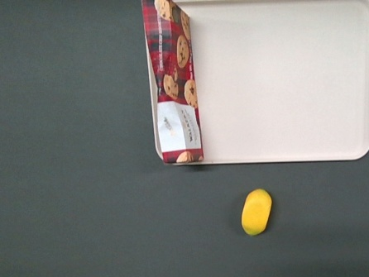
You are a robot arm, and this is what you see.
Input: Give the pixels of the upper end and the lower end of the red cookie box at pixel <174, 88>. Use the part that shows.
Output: <163, 0> and <182, 163>
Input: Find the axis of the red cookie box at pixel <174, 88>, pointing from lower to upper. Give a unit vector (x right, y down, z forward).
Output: (-0.09, -1.00, -0.01)
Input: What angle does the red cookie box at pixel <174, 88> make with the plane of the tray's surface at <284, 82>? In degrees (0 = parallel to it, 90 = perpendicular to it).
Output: 2 deg
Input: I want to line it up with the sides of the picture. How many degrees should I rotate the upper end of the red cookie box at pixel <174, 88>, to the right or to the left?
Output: turn it to the right by 7 deg
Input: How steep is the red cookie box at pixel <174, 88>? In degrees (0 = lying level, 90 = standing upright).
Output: 2 deg
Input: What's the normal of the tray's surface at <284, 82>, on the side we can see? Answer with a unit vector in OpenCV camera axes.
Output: (-0.30, 0.00, -0.95)
